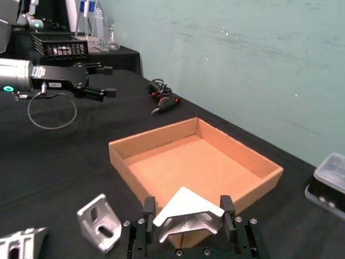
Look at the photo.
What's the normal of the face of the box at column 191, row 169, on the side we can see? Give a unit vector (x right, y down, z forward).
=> (0.08, -0.86, -0.50)
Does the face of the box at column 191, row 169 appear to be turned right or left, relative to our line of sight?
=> Right
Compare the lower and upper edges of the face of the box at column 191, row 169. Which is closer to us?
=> Lower
